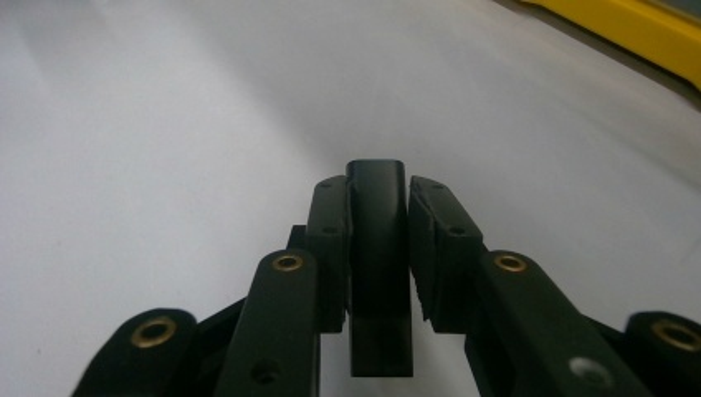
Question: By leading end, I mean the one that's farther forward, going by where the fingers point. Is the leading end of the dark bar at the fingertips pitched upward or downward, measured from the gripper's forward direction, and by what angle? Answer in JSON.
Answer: {"direction": "up", "degrees": 56}

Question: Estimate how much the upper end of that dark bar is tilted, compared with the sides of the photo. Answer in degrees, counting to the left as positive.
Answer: 3

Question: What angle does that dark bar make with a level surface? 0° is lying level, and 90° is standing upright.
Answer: 14°

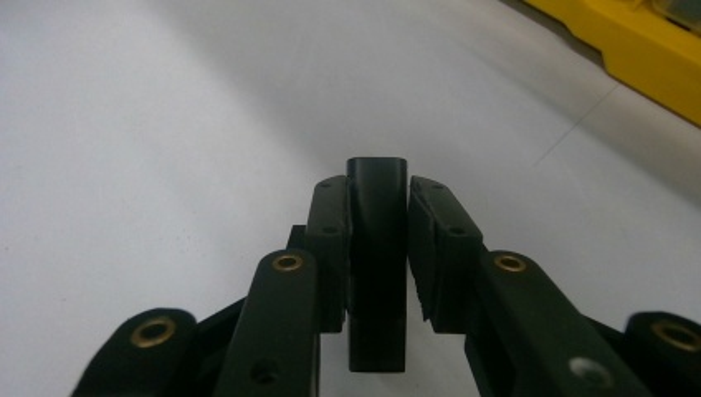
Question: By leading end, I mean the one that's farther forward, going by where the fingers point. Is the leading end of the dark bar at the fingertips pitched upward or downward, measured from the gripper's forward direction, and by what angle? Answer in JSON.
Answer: {"direction": "up", "degrees": 69}

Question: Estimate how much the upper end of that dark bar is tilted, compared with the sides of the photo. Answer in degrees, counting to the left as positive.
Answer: 1

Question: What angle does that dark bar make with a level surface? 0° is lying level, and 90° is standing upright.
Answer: 24°

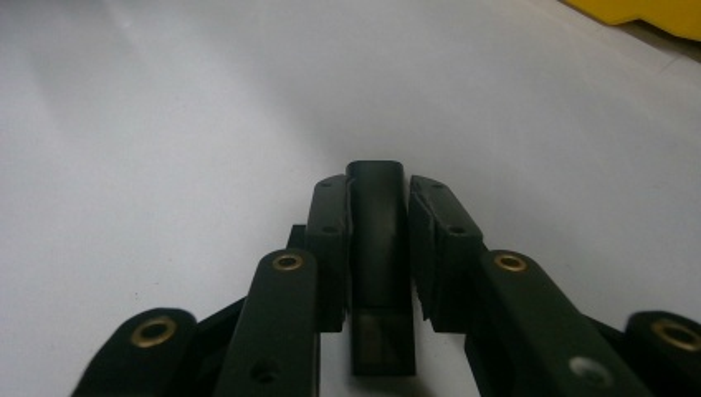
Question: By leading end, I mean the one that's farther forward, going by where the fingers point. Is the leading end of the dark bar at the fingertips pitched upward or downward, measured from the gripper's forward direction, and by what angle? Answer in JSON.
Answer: {"direction": "up", "degrees": 46}

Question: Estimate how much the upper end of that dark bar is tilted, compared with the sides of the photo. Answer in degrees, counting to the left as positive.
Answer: 2

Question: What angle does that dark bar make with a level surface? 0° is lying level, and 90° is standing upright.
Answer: 4°

